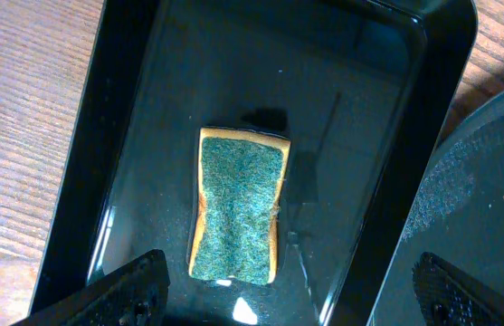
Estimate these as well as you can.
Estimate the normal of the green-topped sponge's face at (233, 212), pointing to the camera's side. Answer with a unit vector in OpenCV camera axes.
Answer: (-0.03, 0.18, -0.98)
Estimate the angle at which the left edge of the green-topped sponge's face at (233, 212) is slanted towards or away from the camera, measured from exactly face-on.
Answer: 5 degrees away
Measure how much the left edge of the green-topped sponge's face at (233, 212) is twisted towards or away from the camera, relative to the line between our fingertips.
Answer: 6 degrees towards
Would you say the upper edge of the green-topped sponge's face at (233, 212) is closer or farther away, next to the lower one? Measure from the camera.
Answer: closer
